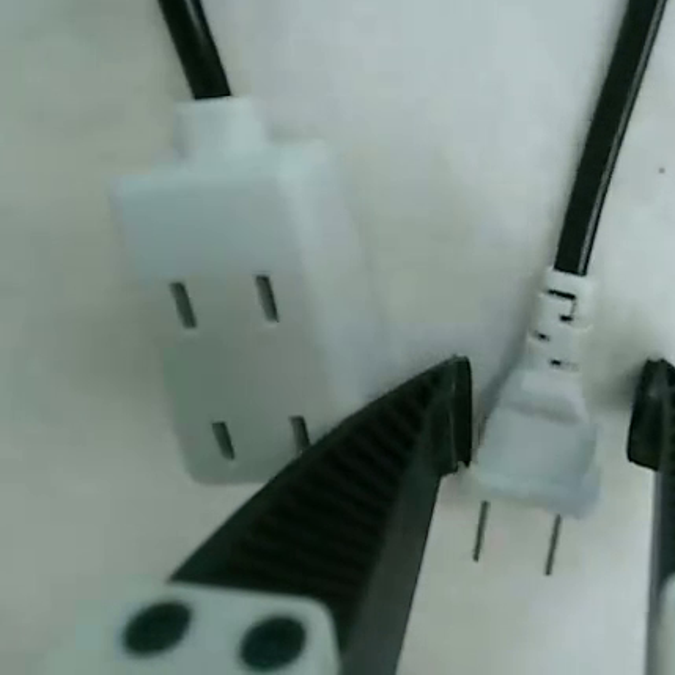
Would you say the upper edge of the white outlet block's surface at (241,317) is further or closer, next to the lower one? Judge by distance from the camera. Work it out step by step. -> Normal (right, down, forward): [-0.28, 0.40, -0.87]
Result: Closer
